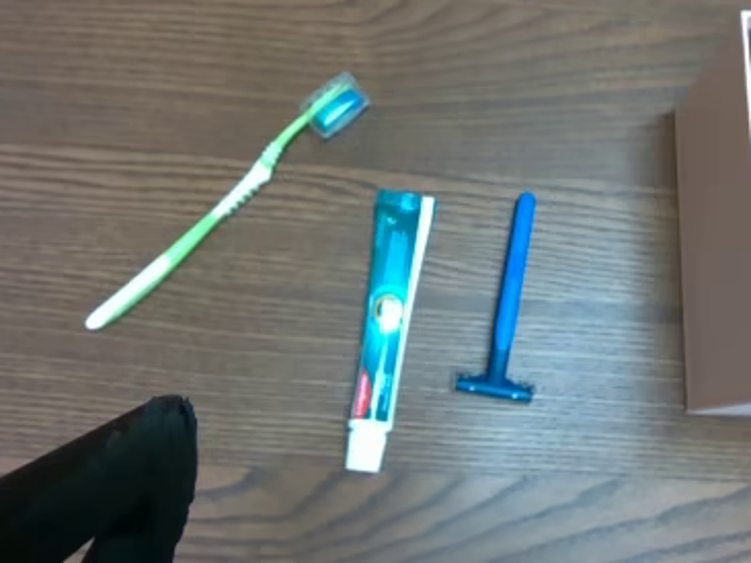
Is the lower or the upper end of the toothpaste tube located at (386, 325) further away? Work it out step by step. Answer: Ends: upper (407, 191); lower (364, 470)
Axis, lower to upper (right, down, forward): x=0.14, y=-0.97, z=0.21
Result: upper
